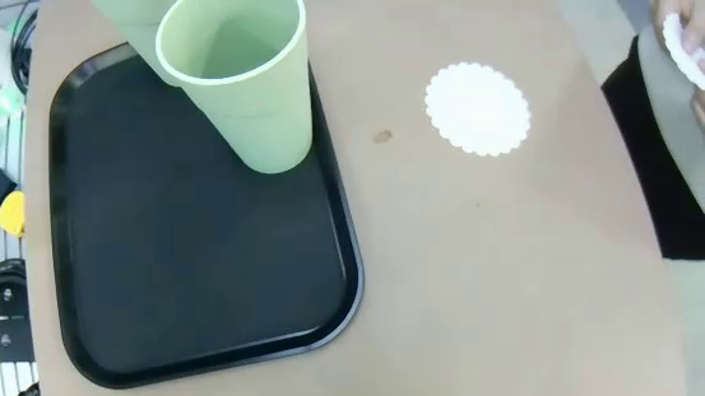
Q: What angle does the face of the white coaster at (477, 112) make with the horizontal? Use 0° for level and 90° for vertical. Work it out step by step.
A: Normal (right, down, forward): [0.00, -0.33, -0.94]
Up: [0.00, -0.33, -0.94]
Result: 0 deg
